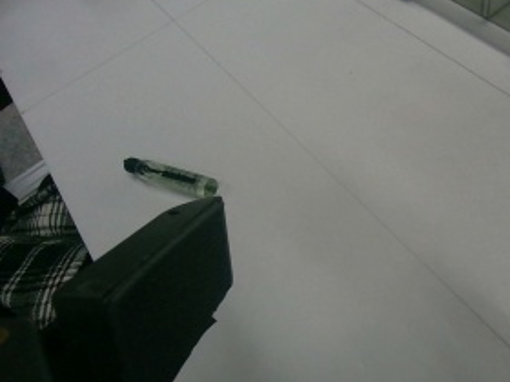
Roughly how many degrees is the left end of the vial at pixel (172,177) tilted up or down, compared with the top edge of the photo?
17° up.
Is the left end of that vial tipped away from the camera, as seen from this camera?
Yep.
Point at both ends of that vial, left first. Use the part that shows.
(123,163) and (216,191)
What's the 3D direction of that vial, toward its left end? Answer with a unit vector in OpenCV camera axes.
[-0.81, -0.25, 0.53]
